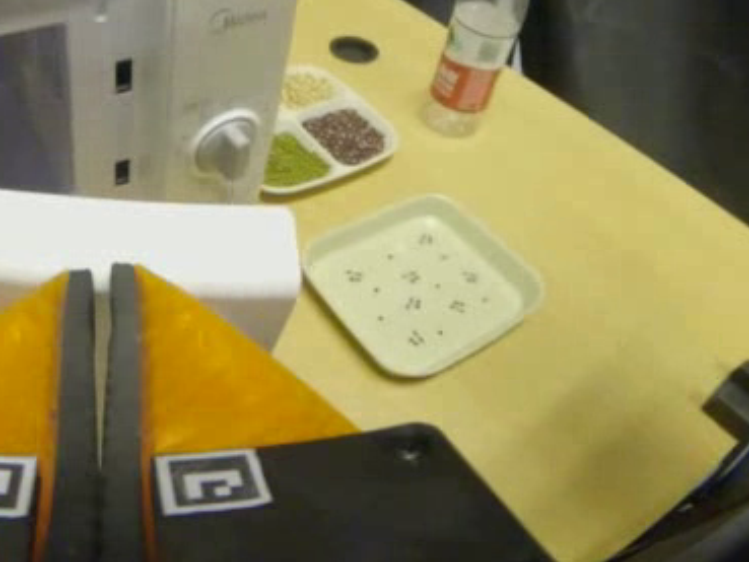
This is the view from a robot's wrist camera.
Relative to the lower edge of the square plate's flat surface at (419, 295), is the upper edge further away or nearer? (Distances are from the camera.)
Further away
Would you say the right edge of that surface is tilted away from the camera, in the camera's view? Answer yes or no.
Yes
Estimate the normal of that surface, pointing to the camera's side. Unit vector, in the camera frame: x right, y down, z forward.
(0.24, -0.55, -0.80)
